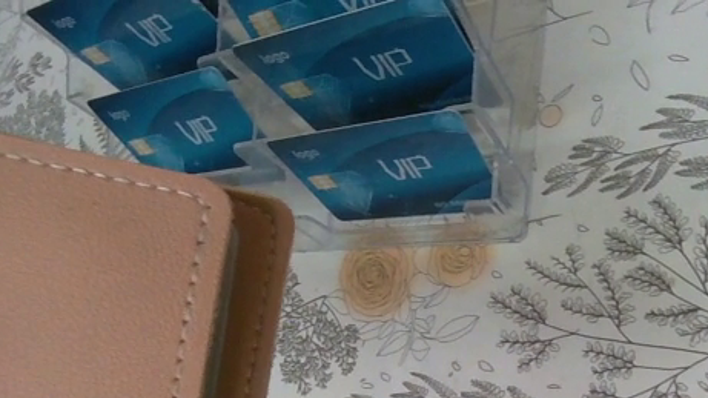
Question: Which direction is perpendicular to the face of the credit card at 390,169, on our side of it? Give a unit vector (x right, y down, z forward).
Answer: [-0.30, 0.81, -0.51]

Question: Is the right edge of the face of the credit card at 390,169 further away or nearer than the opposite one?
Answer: Nearer

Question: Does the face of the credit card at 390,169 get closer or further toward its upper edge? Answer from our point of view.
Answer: Closer

